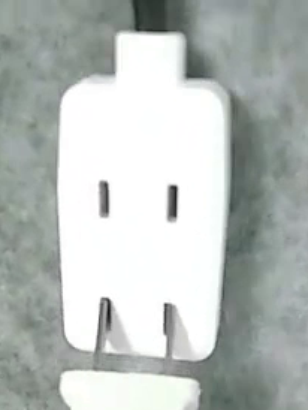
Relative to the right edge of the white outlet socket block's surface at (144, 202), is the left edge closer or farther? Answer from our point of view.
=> farther
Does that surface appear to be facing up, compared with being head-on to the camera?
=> nope
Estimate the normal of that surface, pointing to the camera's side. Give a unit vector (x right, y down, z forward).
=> x=-0.14, y=0.18, z=-0.97
